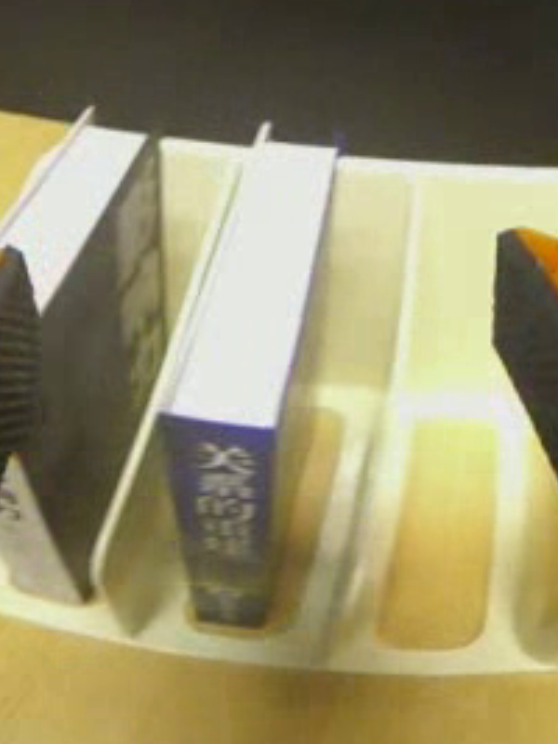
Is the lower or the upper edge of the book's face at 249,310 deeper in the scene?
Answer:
The upper edge
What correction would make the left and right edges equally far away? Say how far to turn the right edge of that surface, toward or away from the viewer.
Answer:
Turn it toward the viewer by 2°
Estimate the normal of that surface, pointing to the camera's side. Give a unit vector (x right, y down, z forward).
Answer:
(0.04, -0.61, -0.79)
